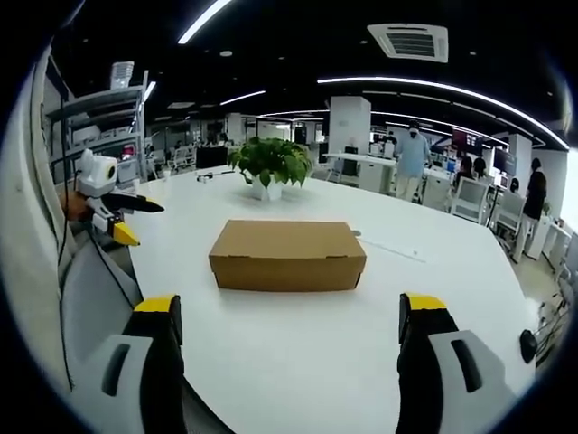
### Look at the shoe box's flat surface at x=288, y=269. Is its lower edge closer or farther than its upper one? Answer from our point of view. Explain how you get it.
Normal (right, down, forward): [0.01, 0.45, -0.90]
Result: Farther

